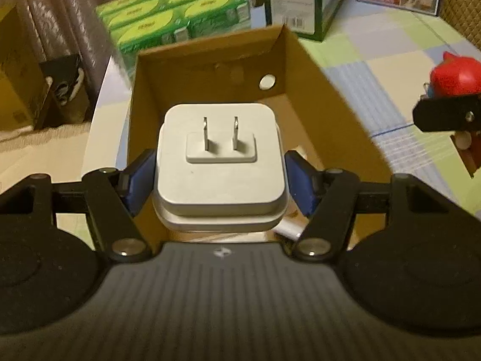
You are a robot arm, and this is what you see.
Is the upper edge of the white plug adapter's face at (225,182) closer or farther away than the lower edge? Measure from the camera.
Farther away

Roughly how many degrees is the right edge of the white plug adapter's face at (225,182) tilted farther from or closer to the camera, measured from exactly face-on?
0 degrees

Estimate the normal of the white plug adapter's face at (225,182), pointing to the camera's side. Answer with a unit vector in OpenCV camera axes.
x=0.04, y=-0.48, z=-0.88

